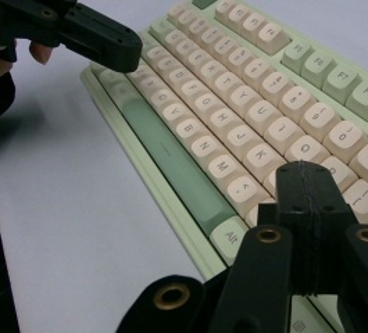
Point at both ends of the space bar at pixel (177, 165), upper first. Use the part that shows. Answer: (129, 101) and (222, 224)
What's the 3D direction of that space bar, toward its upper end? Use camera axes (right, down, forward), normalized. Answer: [-0.45, -0.61, 0.65]
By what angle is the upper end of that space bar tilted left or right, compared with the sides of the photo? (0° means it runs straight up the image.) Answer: left by 37°
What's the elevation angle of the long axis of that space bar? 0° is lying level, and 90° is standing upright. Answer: 1°
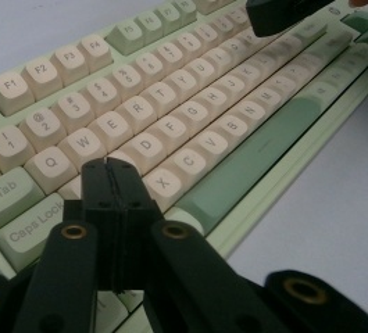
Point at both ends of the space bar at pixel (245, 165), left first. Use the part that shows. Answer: (187, 221) and (314, 99)
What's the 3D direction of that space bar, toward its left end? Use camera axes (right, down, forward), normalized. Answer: [-0.58, 0.50, -0.64]
